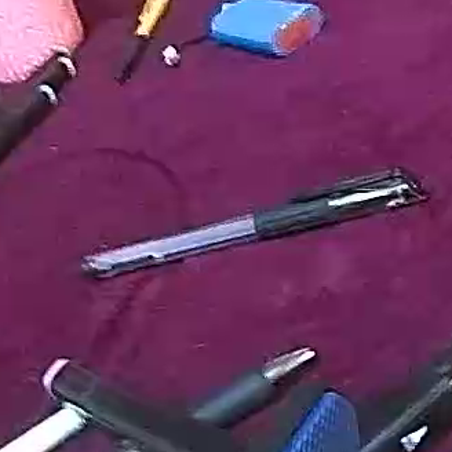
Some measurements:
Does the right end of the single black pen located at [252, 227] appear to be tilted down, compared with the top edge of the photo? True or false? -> False.
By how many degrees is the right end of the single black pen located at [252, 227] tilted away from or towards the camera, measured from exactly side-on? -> Towards the camera by 26°.
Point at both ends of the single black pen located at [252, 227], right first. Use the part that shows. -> [422, 182] and [84, 273]
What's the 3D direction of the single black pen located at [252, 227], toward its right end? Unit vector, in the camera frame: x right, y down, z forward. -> x=0.87, y=-0.23, z=-0.45
